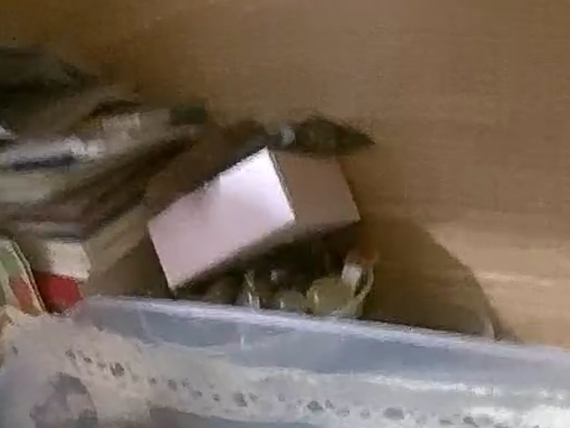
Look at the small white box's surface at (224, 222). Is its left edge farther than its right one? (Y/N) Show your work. Normal (right, down, forward): x=-0.45, y=0.07, z=-0.89
Result: Y
